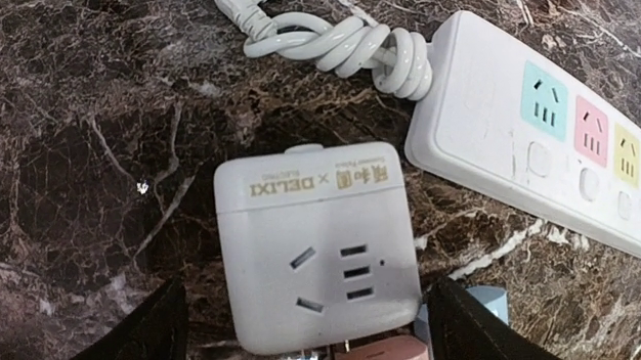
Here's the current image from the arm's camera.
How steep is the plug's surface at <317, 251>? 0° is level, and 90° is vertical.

2°

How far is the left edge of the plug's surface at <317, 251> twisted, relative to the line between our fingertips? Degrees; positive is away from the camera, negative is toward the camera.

-8

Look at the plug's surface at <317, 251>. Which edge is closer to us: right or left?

left

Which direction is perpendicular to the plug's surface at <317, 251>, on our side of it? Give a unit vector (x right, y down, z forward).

(0.16, -0.08, -0.98)

